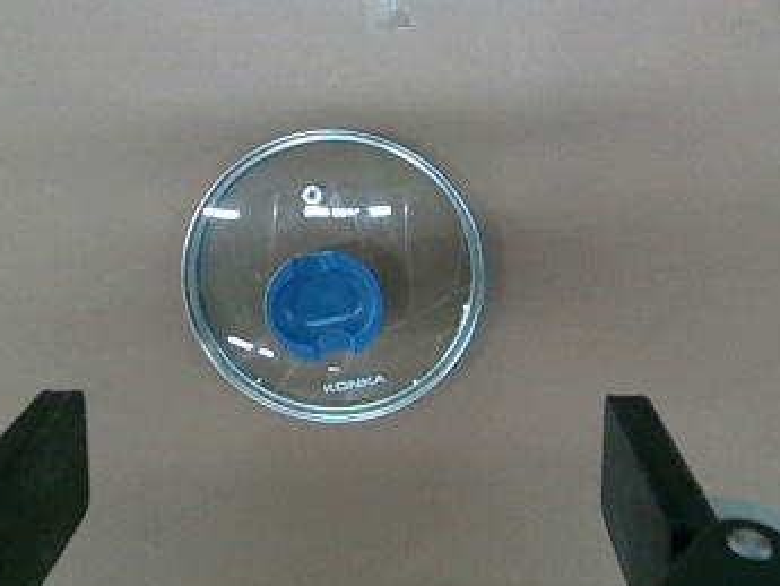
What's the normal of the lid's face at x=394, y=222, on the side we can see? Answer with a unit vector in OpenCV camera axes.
[-0.02, 0.33, -0.94]
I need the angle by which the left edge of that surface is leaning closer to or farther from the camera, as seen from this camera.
1° farther
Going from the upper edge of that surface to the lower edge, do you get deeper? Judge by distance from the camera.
yes
